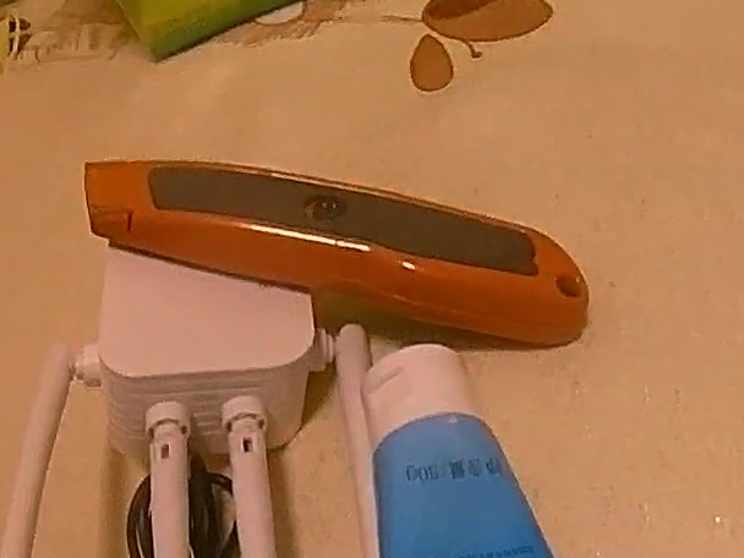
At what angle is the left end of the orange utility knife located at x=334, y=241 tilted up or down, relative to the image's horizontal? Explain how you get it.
Ends: left x=79, y=191; right x=589, y=308
Result: Up by 13°.
